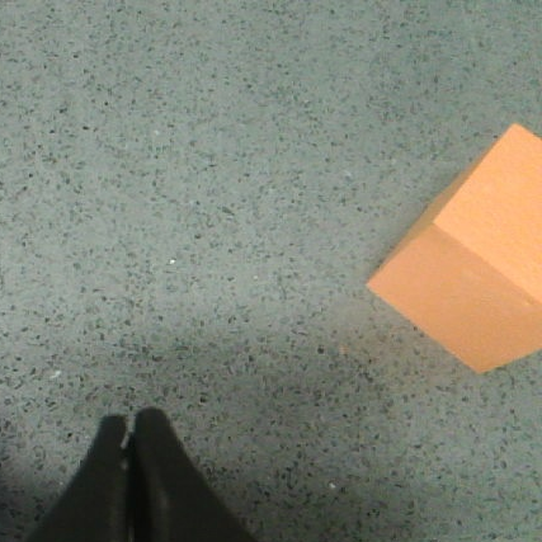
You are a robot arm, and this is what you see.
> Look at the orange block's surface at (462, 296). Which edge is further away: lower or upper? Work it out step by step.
Normal (right, down, forward): (-0.59, 0.67, -0.45)
Result: lower
